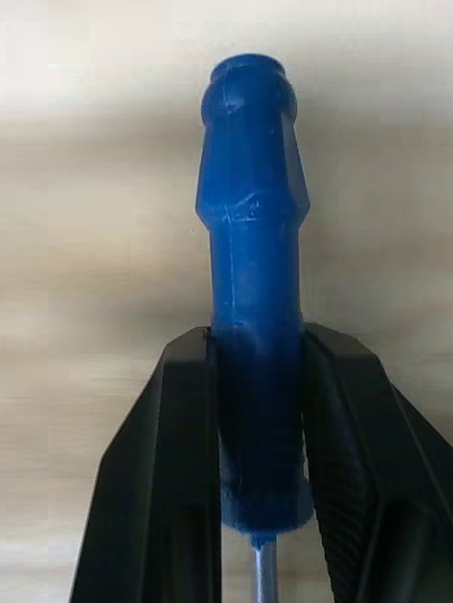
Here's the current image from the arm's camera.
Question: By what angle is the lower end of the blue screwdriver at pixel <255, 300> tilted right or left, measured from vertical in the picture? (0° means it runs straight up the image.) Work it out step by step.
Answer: Ends: lower <263, 549>; upper <246, 54>
Result: 2° right

